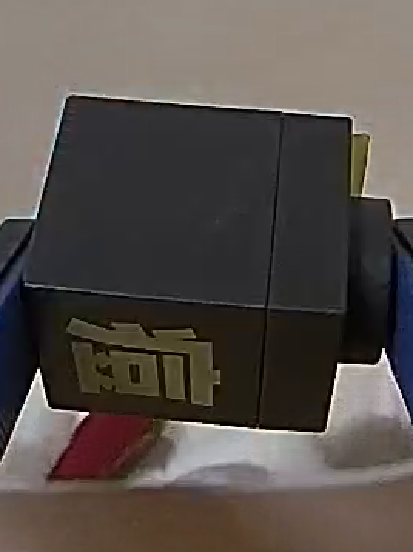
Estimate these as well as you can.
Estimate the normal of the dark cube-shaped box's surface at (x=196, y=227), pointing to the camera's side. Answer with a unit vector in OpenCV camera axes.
(0.01, -0.58, -0.82)
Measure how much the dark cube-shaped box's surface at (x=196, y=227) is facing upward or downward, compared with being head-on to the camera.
38 deg upward
